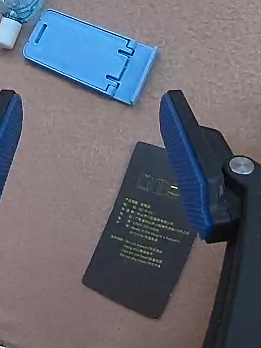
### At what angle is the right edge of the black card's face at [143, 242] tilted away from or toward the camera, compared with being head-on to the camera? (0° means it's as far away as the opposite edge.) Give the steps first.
Normal (right, down, forward): x=-0.08, y=0.03, z=-1.00
Result: Toward by 3 deg.

